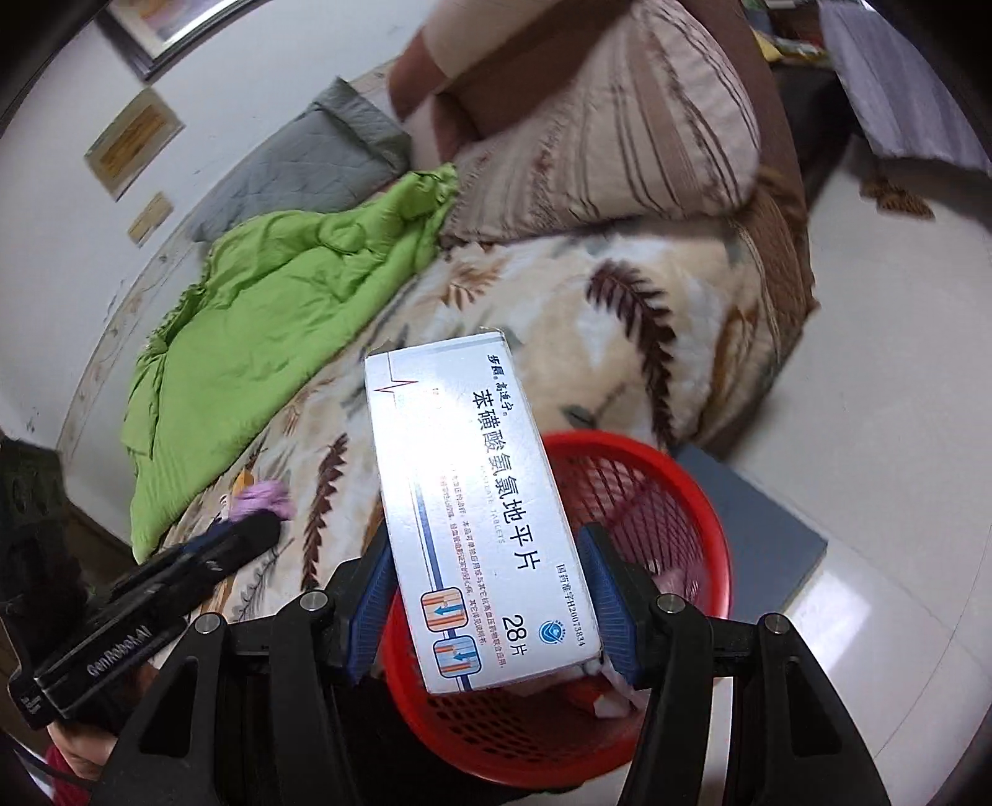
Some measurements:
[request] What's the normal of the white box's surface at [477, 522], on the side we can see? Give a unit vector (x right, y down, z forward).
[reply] x=0.04, y=-0.49, z=-0.87
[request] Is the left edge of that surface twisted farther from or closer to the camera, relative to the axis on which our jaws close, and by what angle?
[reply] closer to the camera by 1°
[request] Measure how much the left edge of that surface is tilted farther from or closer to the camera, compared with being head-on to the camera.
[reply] 0°
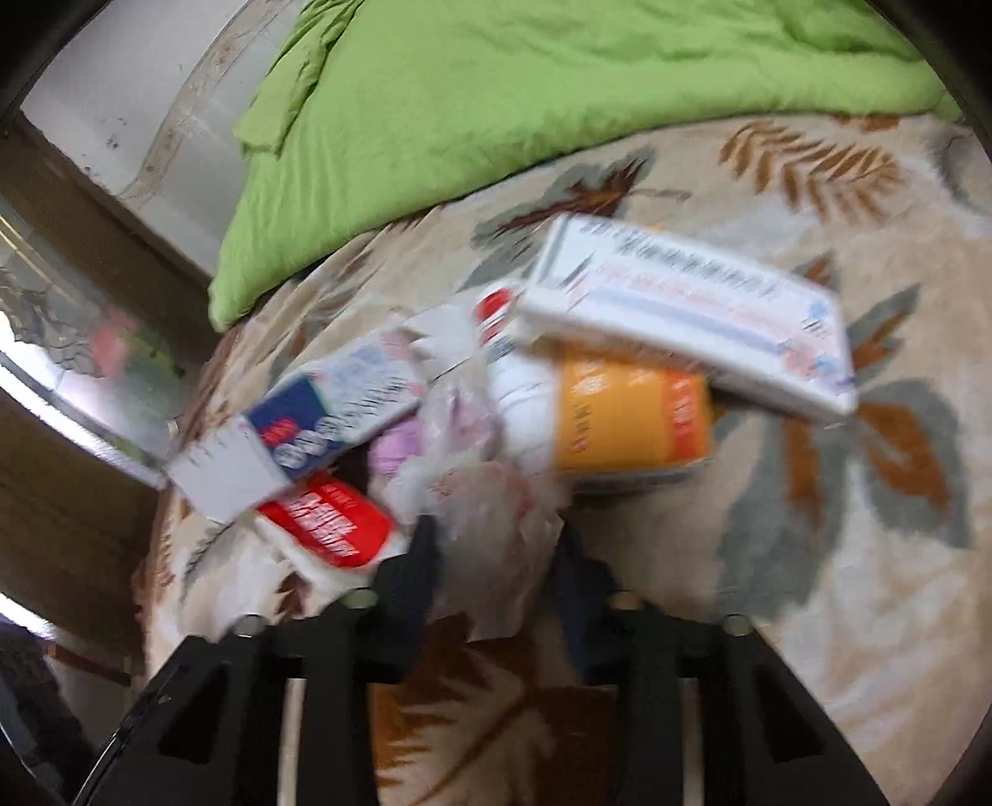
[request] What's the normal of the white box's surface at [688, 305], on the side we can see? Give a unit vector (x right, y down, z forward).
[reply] x=-0.12, y=-0.39, z=-0.91
